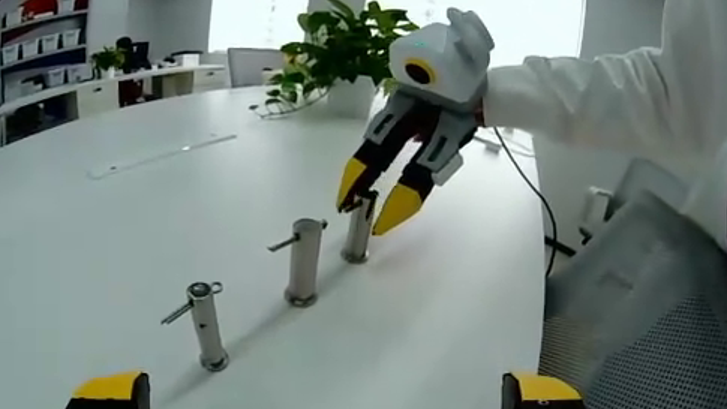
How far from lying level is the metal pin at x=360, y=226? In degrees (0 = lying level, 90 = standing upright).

87°

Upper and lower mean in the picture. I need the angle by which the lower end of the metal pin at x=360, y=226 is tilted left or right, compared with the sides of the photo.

Left by 12°

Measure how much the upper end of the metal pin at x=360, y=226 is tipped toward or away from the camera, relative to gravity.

Away by 3°

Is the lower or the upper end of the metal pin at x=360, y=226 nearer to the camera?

Upper

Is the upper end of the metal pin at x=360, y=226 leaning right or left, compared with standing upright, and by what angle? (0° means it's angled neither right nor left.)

0°

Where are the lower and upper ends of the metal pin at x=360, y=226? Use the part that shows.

x=352, y=262 and x=368, y=189

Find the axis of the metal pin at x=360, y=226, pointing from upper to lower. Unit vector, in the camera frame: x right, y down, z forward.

x=-0.19, y=0.91, z=0.38

